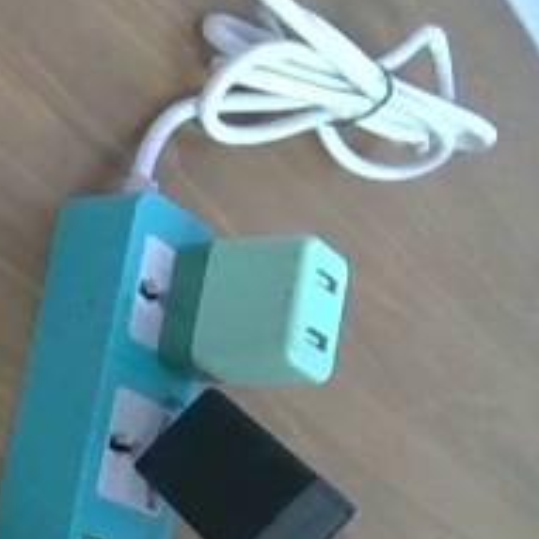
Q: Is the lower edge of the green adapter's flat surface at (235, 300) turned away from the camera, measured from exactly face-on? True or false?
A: False.
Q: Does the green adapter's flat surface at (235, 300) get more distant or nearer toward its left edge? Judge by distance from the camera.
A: More distant.
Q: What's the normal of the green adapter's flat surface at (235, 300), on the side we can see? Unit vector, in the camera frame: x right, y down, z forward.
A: x=-0.48, y=-0.36, z=-0.80
